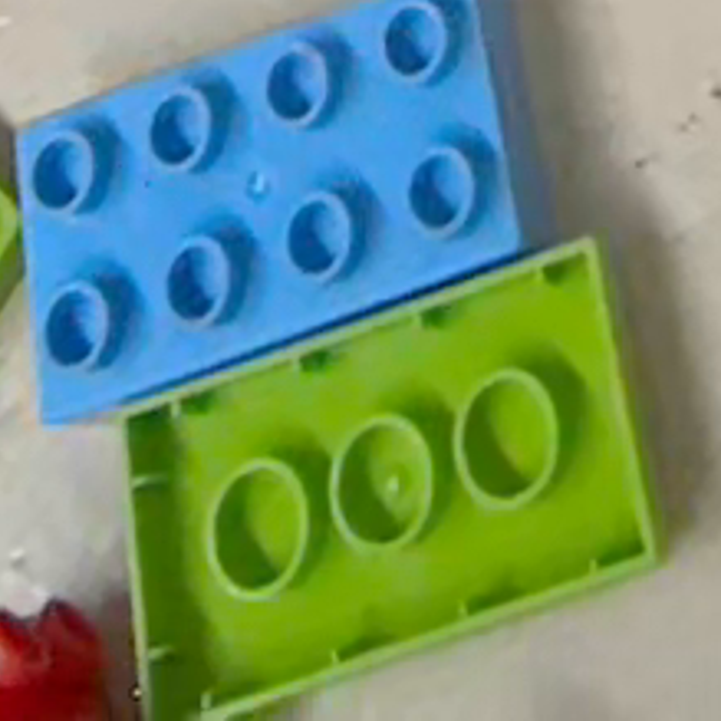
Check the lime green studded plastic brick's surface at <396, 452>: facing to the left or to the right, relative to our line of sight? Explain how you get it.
Normal (right, down, forward): (-0.31, -0.04, -0.95)
Result: to the left
